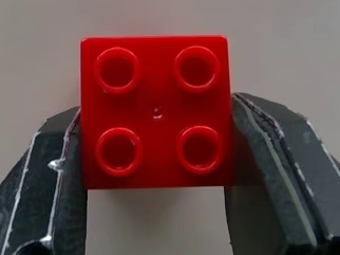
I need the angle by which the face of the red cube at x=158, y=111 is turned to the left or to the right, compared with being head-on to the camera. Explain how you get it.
Normal (right, down, forward): [0.12, 0.04, -0.99]
Result: To the right by 5°.
